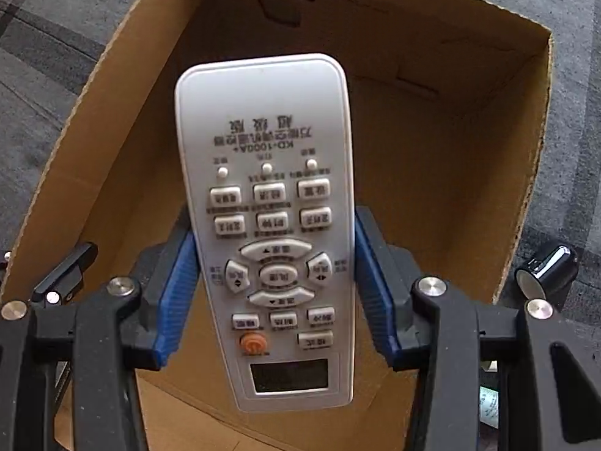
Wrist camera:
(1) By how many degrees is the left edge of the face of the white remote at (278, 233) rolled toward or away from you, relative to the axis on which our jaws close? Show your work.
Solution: Normal (right, down, forward): x=0.03, y=0.42, z=-0.91
Line between the fingertips: x=1.00, y=-0.01, z=0.06
Result: 2 degrees away.
